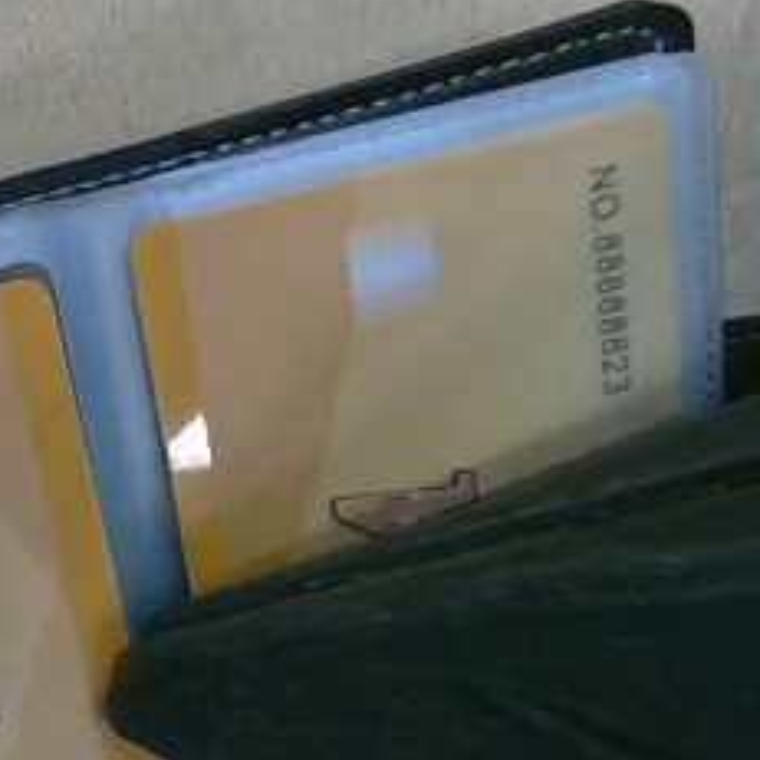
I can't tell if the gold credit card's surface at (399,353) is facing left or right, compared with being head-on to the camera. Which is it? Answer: right
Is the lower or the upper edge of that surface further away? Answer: lower
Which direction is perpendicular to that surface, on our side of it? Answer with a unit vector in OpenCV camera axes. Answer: x=0.41, y=0.22, z=-0.88
